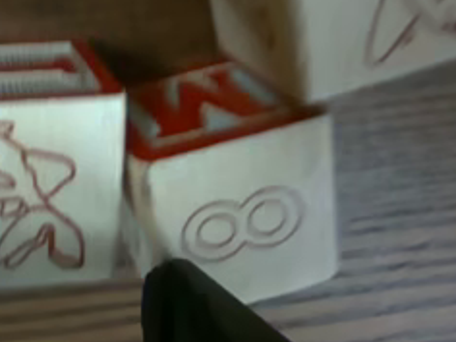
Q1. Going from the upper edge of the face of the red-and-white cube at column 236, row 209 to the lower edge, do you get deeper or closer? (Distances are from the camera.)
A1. Deeper.

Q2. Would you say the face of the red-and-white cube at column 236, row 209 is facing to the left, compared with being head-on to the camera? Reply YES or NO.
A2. NO

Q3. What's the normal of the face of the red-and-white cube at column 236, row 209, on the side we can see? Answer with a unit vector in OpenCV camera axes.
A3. [0.40, 0.44, -0.81]

